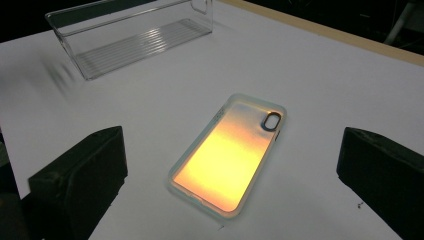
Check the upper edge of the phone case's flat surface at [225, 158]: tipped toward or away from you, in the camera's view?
Away from me.
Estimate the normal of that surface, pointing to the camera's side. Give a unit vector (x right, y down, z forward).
[-0.03, -0.69, -0.72]
